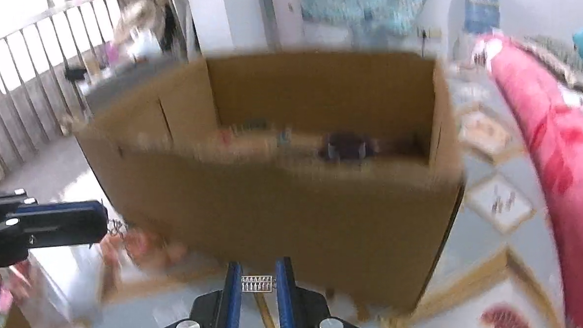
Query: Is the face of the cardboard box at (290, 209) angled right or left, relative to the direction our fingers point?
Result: Left.
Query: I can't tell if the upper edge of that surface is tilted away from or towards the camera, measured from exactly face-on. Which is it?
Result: Towards.
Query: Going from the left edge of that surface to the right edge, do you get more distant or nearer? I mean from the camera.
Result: Nearer.
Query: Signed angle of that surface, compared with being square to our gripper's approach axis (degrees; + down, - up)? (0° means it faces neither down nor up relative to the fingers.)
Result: 32
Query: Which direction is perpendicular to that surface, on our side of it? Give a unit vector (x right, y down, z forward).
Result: x=-0.38, y=0.57, z=-0.73
